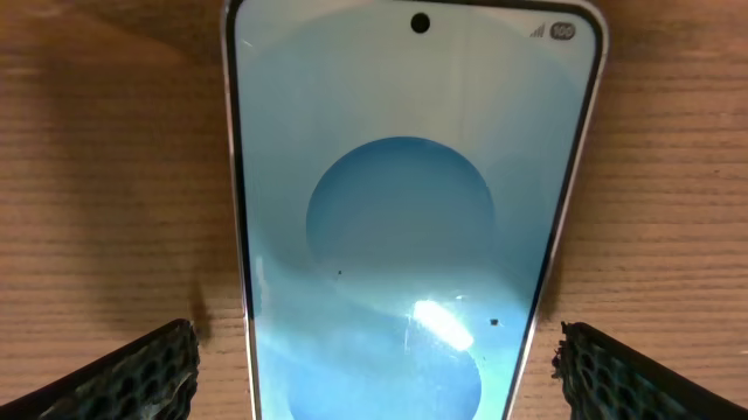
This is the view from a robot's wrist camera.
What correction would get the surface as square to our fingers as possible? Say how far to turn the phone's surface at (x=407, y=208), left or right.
Turn it left by 3°.
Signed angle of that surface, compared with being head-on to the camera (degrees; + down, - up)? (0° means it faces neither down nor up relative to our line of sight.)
21
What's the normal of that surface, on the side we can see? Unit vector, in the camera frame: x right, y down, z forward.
[0.03, 0.36, -0.93]
